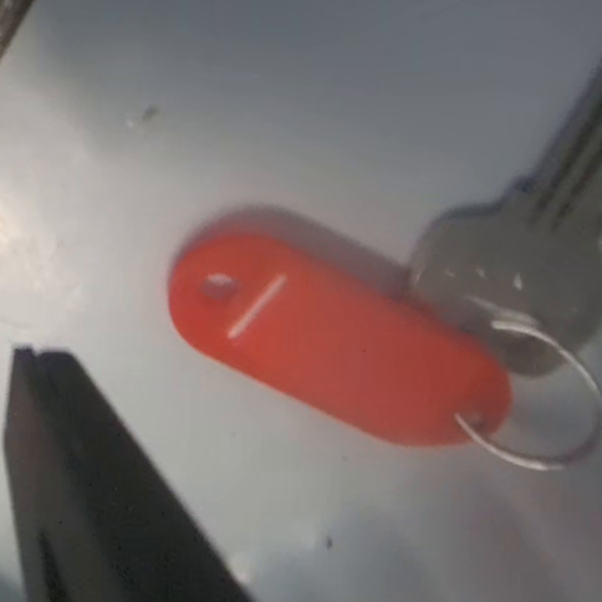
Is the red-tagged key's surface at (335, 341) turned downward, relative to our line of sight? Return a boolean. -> true
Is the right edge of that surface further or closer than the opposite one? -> further
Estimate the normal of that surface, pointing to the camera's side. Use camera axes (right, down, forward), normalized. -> (0.24, 0.60, -0.76)
